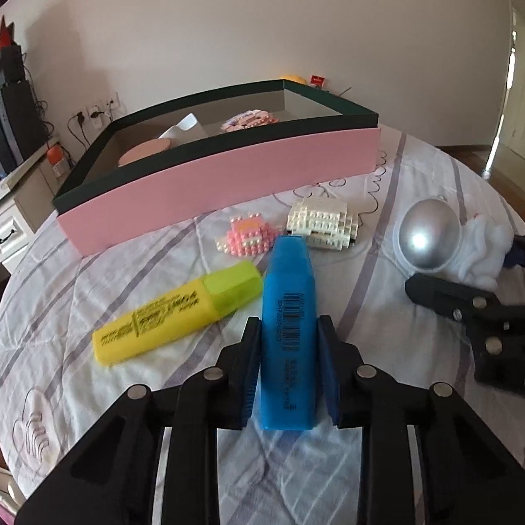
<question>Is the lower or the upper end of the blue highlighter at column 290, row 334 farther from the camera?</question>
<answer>Upper</answer>
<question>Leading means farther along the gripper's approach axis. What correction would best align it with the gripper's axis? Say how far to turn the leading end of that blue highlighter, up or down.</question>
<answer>Turn it down by 43 degrees</answer>
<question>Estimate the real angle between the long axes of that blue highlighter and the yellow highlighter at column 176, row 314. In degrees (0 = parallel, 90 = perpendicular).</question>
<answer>59 degrees</answer>
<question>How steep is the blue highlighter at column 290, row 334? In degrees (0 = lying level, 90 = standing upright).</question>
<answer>10 degrees</answer>
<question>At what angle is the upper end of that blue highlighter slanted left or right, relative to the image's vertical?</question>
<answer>Right by 1 degree</answer>
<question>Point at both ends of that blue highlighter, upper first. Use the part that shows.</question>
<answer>column 291, row 235 and column 289, row 431</answer>
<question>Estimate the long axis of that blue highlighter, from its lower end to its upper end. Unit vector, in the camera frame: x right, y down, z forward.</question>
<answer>x=0.06, y=-0.86, z=0.51</answer>
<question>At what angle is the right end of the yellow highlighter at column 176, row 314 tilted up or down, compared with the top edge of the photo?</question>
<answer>Up by 25 degrees</answer>
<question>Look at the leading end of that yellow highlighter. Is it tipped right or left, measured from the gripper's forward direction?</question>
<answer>Right</answer>
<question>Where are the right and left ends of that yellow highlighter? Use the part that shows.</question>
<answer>column 261, row 274 and column 92, row 353</answer>
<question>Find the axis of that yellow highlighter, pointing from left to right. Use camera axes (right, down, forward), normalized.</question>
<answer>x=0.89, y=-0.41, z=0.21</answer>
